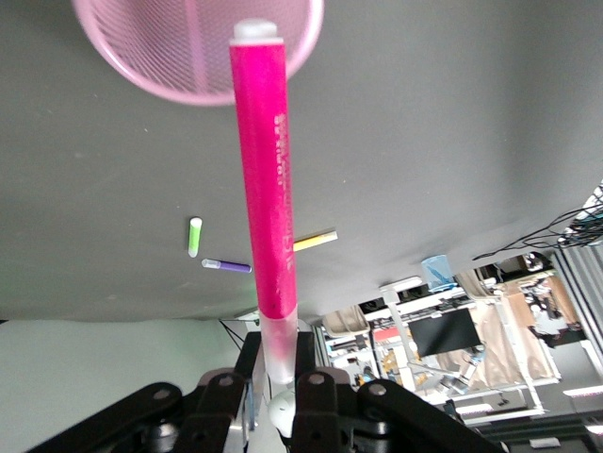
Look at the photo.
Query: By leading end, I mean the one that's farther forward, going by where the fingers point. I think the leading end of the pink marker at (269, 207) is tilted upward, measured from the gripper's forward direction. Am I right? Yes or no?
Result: no
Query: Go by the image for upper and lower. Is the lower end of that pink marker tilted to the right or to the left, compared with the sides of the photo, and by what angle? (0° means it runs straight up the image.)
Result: to the right by 5°
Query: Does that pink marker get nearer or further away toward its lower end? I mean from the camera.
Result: further away
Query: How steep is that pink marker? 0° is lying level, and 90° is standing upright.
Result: 33°
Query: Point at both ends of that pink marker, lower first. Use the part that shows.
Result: (284, 382) and (253, 19)
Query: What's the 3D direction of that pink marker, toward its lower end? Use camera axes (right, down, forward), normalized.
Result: (0.02, 0.82, 0.58)
